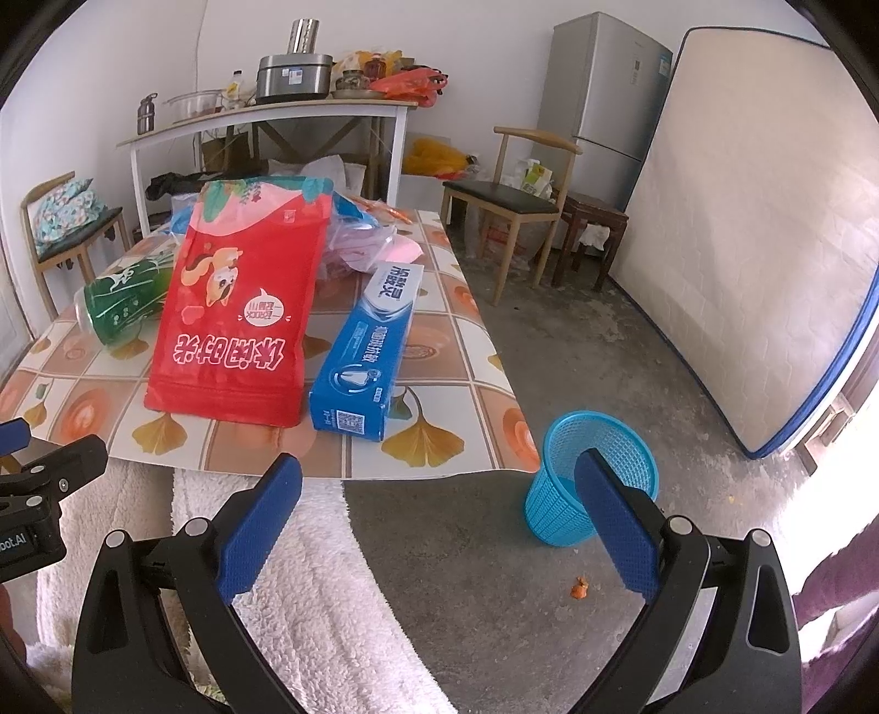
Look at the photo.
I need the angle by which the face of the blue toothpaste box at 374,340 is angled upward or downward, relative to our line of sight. 53° up
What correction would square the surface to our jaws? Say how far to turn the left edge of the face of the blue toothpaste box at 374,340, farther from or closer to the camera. turn it 8° farther from the camera
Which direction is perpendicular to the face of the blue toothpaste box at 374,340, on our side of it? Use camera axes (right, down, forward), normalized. x=0.15, y=-0.77, z=-0.62
